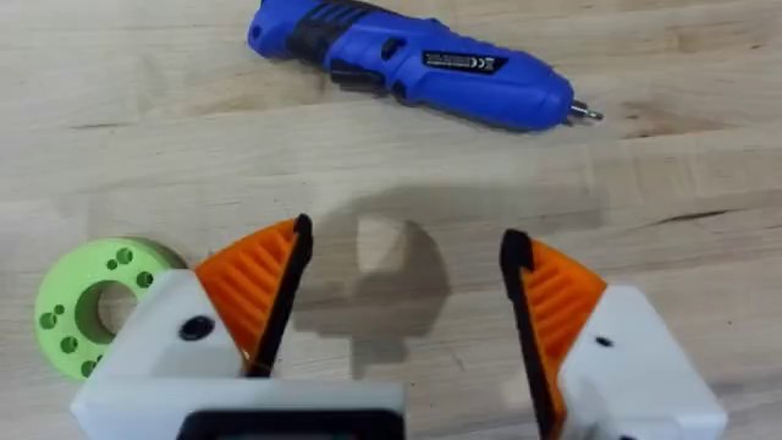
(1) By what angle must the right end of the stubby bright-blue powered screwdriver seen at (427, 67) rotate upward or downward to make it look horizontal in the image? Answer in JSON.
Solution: {"turn": "up", "degrees": 16}
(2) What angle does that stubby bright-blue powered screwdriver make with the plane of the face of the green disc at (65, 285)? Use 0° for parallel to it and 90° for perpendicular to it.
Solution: 1 deg.
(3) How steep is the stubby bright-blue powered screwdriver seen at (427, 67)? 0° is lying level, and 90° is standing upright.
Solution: 2 deg.
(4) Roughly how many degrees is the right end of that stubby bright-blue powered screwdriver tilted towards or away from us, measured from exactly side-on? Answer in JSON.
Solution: {"direction": "towards", "degrees": 3}
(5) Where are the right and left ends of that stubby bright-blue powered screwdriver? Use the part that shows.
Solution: (602, 116) and (250, 18)
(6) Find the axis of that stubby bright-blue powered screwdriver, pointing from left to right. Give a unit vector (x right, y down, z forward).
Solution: (0.96, 0.28, -0.03)
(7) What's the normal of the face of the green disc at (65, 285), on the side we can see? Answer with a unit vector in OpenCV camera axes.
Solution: (0.00, -0.07, -1.00)
